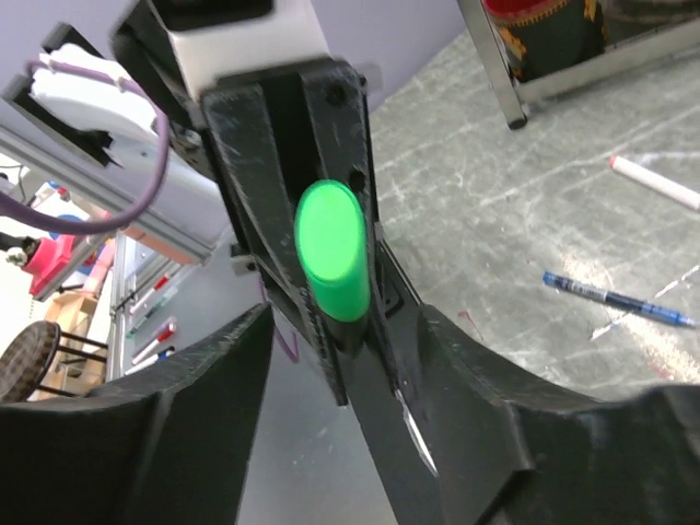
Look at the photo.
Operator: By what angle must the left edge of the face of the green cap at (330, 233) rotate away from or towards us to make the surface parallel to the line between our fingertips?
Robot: turn it 8° towards us
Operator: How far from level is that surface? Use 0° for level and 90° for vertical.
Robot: 38°
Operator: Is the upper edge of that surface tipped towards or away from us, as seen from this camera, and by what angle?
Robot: 7° away
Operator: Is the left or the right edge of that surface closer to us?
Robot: right
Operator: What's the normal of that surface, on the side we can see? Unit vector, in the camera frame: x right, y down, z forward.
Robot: (-0.17, -0.06, -0.98)
